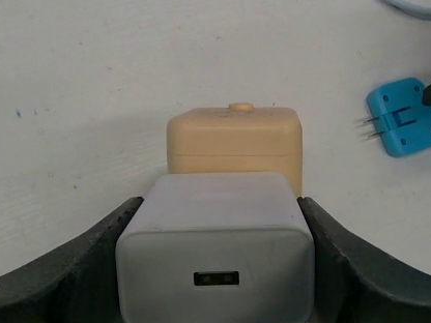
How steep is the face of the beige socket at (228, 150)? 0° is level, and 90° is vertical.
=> 31°
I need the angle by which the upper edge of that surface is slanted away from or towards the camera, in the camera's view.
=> towards by 13°
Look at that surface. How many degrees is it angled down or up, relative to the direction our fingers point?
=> up by 38°
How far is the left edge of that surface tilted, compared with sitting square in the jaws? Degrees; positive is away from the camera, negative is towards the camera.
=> 4
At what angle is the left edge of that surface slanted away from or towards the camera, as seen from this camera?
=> away by 6°
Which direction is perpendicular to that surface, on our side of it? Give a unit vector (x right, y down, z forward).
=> [-0.13, 0.24, -0.96]
